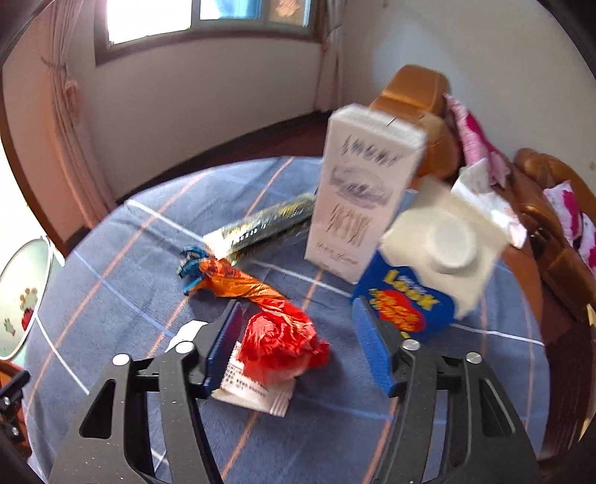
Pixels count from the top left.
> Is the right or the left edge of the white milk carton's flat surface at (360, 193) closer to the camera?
Right
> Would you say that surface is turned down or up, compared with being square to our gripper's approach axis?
Down
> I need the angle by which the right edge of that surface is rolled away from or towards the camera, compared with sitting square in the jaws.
33° towards
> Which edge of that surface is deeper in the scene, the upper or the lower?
Lower
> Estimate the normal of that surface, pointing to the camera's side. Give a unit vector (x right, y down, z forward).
x=-0.53, y=0.58, z=-0.62
